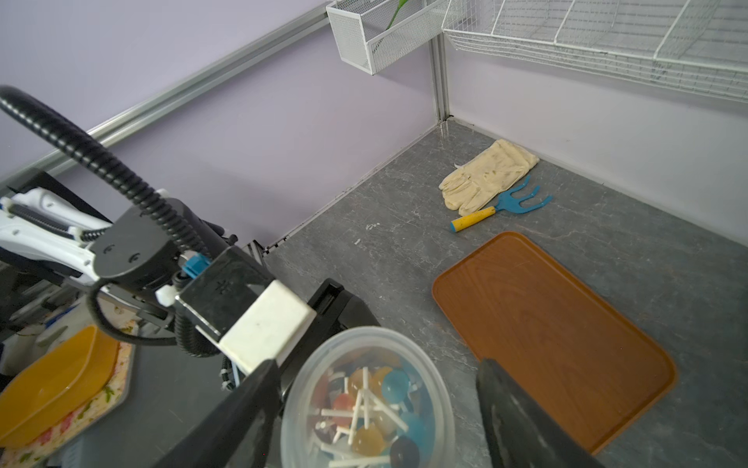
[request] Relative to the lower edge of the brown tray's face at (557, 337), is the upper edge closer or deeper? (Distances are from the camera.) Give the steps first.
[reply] Normal (right, down, forward): x=-0.28, y=-0.60, z=-0.75
Result: Deeper.
